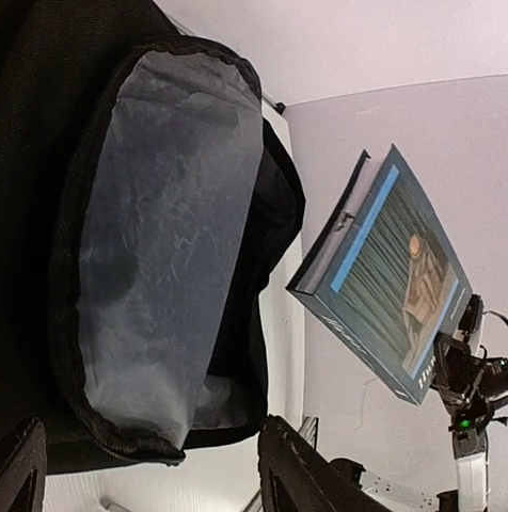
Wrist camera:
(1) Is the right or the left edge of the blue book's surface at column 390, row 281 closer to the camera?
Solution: left
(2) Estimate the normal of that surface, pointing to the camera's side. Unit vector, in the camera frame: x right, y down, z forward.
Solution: [0.53, 0.08, -0.84]
